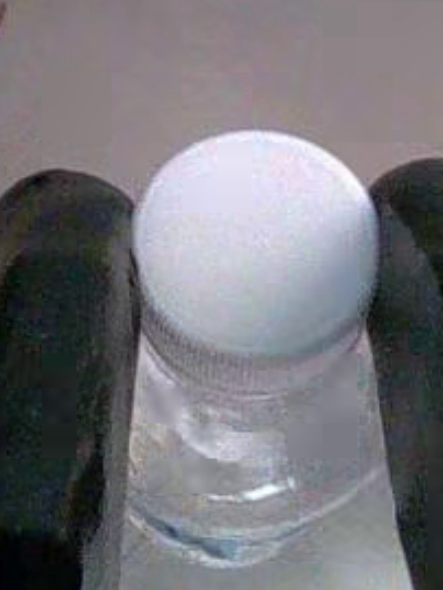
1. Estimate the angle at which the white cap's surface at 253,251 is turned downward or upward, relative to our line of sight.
up by 23 deg
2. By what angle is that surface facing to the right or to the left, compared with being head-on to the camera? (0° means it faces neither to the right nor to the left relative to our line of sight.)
0 deg
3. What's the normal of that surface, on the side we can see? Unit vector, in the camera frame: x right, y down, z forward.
x=-0.03, y=-0.34, z=-0.94
